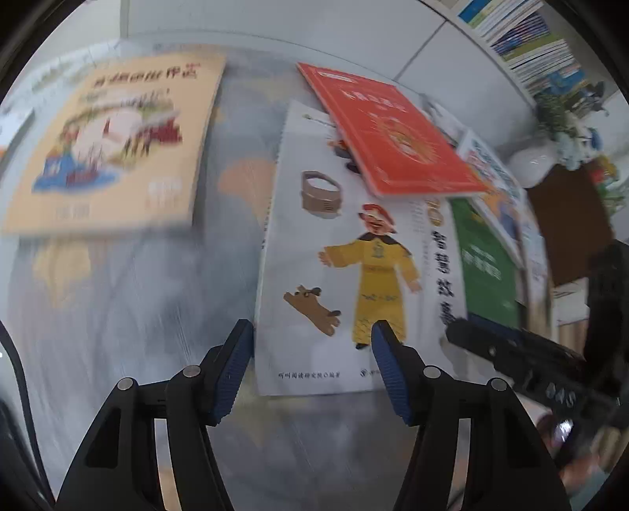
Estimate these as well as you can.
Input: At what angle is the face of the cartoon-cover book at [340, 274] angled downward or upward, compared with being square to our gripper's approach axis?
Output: upward by 36°
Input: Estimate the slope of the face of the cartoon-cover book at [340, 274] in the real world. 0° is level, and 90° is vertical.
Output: 3°
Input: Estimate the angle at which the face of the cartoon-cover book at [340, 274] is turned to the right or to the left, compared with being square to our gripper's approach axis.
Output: to the right by 23°
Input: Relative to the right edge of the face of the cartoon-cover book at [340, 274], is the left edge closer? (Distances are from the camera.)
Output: yep
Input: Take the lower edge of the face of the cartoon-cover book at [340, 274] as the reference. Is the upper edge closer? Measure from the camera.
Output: nope
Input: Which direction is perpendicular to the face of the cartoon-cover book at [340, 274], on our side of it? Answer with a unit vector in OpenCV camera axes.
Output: (0.34, -0.36, -0.87)
